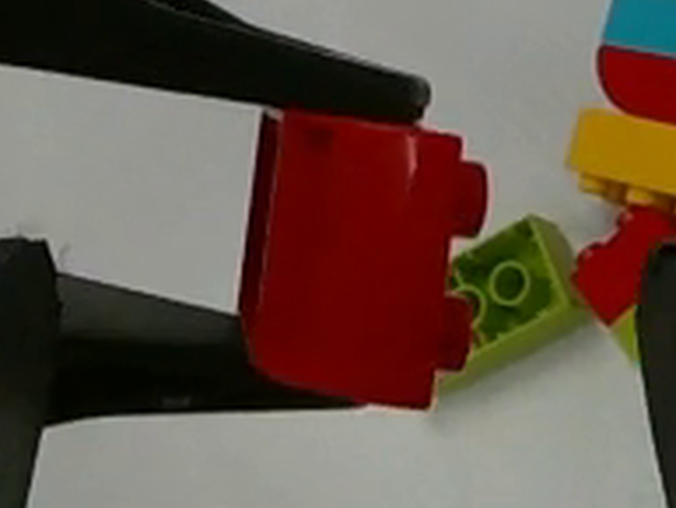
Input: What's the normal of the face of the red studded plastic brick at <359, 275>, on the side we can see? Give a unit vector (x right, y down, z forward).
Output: (-0.21, 0.03, -0.98)
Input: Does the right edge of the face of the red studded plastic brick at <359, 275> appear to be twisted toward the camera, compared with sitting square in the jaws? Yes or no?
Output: yes
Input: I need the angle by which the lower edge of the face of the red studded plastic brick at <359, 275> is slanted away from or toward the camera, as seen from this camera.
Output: 2° away
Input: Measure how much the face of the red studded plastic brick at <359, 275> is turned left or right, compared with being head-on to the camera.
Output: 11° left
